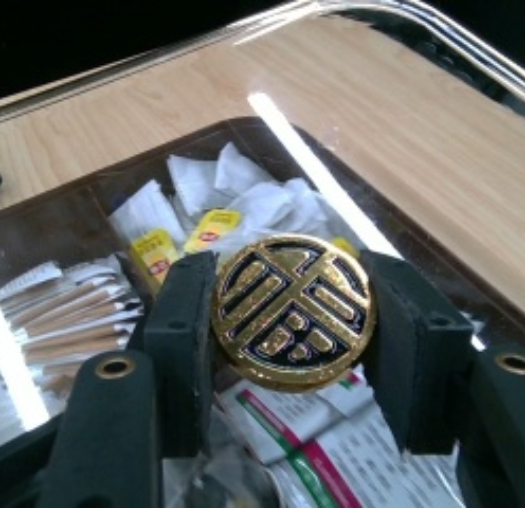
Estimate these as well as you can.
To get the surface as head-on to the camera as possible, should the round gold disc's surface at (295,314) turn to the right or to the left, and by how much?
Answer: Turn it right by 1 deg
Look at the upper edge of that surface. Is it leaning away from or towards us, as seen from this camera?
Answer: Away
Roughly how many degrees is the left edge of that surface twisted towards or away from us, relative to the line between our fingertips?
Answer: Away by 6 deg
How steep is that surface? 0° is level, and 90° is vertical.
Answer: 8 deg
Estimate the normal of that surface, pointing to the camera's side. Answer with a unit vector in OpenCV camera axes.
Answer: x=-0.07, y=-0.52, z=-0.85
